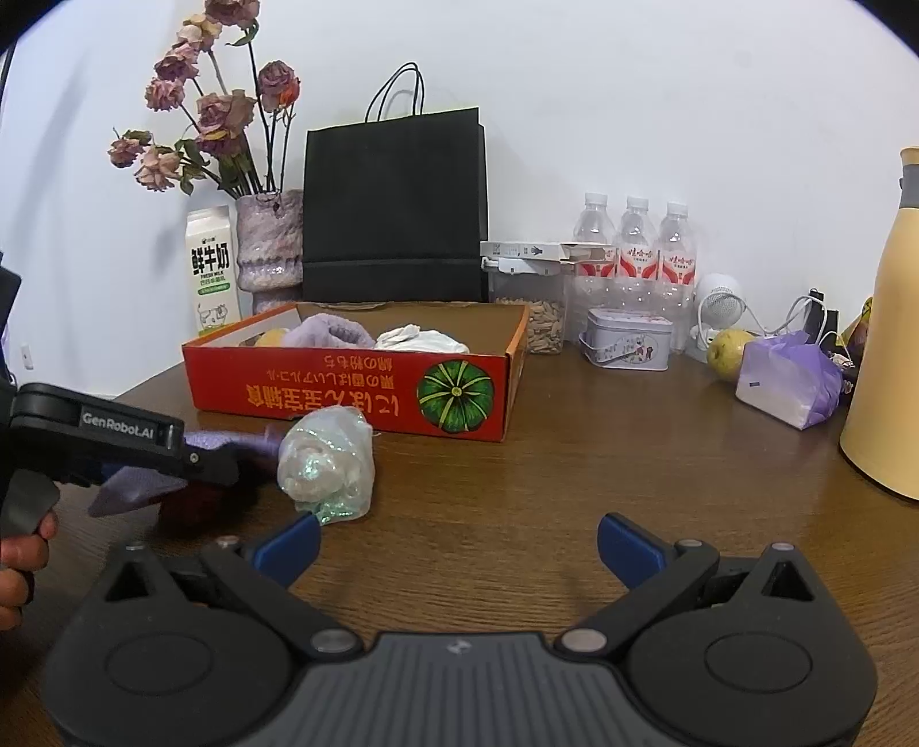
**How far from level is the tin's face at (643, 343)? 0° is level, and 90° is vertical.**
86°.

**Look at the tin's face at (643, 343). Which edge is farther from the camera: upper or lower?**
Lower.

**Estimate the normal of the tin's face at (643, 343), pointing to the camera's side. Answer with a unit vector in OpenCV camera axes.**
[-0.04, 0.26, -0.96]

